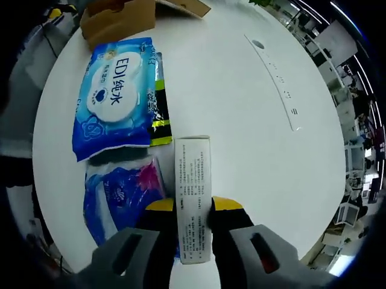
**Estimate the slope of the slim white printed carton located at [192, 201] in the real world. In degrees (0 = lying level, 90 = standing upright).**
8 degrees

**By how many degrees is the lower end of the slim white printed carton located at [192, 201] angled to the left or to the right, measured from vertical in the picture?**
to the right by 1 degree

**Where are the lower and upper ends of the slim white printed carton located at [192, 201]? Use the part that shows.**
[193, 264] and [191, 136]

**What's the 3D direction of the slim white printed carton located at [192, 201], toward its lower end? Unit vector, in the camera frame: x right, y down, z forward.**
(0.01, 0.96, -0.29)

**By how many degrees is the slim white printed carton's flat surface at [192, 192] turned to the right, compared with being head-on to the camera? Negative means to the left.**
4

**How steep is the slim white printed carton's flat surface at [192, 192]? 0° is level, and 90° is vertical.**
10 degrees

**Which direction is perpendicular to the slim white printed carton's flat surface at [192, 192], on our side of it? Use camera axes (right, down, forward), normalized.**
(0.08, -0.30, -0.95)

